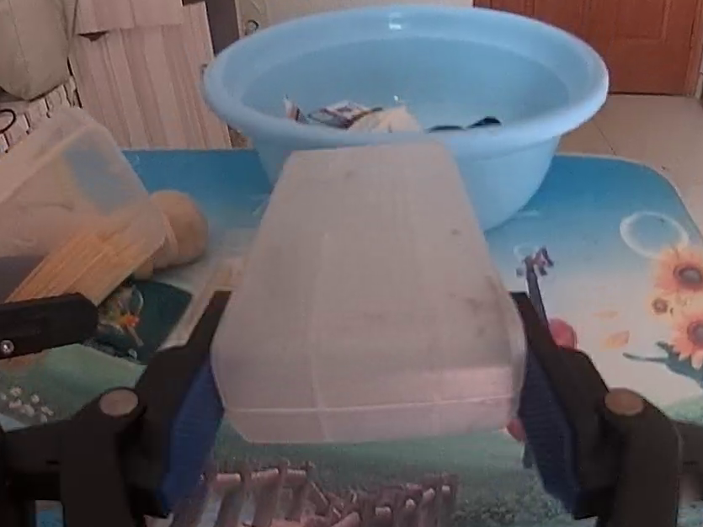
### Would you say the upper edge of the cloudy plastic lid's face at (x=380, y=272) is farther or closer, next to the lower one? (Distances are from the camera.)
farther

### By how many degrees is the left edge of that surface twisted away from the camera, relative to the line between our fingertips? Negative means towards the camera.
1

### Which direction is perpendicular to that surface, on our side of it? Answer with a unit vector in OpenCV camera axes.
x=-0.03, y=-0.80, z=-0.59

